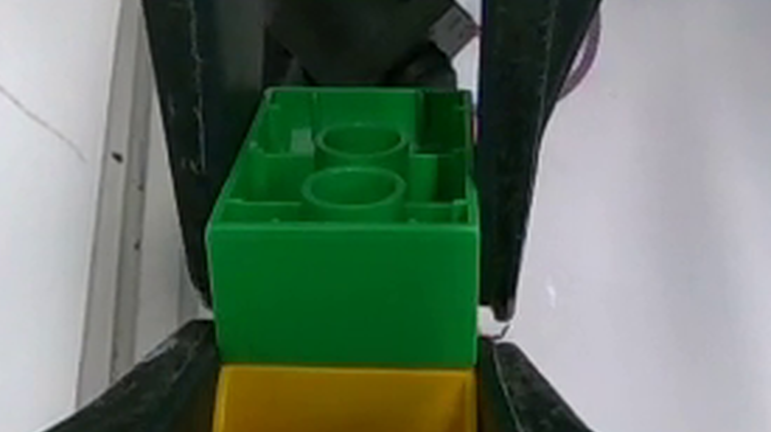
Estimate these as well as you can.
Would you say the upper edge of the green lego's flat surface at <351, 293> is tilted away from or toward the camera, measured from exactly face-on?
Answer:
toward the camera
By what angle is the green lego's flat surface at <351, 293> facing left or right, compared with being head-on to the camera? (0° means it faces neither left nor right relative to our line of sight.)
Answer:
left by 7 deg
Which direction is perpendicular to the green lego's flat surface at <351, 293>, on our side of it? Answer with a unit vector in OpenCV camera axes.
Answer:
(-0.08, 0.47, -0.88)
